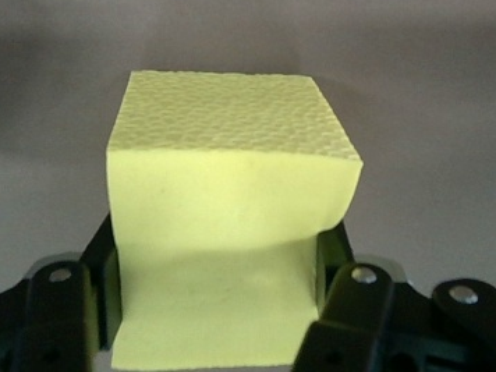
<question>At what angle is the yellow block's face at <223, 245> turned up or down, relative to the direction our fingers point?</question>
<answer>Down by 7°.</answer>
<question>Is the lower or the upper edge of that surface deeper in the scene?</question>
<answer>Lower.</answer>
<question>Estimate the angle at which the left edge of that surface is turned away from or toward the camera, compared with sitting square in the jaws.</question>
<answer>Toward by 7°.</answer>
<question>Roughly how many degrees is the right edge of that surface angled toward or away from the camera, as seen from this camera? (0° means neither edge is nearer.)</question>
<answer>Away by 5°.</answer>
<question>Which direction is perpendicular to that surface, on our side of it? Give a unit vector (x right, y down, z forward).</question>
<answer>x=0.11, y=0.44, z=-0.89</answer>
